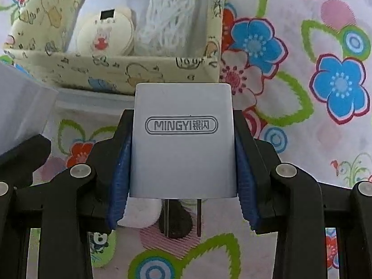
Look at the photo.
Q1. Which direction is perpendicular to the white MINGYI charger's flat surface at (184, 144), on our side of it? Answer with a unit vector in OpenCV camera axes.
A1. x=-0.01, y=-0.18, z=-0.98

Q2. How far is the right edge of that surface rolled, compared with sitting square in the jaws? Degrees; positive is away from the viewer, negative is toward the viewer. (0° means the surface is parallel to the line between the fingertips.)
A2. -1

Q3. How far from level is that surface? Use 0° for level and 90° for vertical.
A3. 3 degrees

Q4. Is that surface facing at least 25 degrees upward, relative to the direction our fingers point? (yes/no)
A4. yes

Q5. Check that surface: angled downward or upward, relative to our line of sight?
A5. up

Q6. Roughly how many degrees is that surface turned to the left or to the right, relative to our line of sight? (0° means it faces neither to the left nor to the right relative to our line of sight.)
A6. 1 degree left

